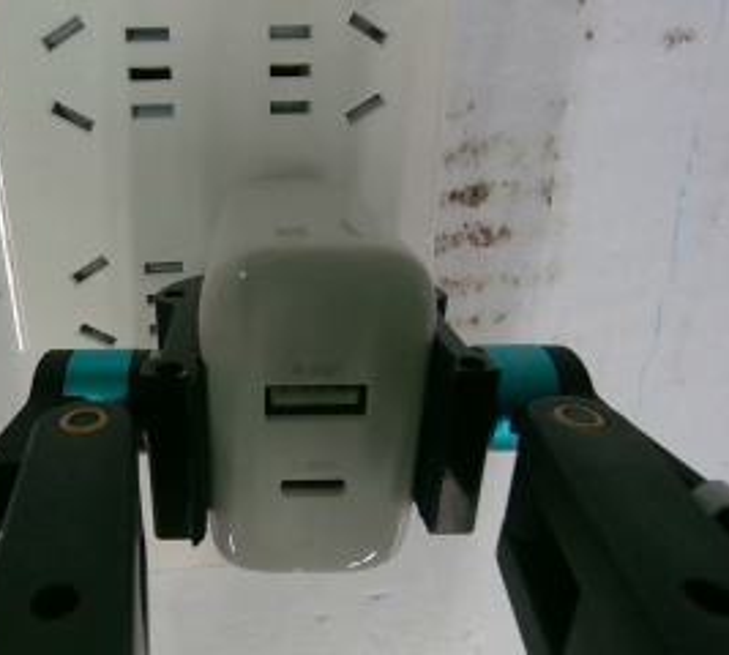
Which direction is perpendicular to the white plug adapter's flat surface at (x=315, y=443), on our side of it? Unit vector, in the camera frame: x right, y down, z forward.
x=0.25, y=0.33, z=-0.91
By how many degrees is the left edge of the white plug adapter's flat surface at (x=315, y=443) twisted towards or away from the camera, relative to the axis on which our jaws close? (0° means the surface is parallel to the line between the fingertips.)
Towards by 3°.
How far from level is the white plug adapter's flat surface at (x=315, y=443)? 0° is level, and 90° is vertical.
4°.
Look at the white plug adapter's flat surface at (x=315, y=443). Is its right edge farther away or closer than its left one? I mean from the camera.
Farther away.
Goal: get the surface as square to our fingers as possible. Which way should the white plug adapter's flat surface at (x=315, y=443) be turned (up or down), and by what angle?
Turn it up by 2°.
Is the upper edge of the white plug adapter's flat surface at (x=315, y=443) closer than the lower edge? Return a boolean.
True
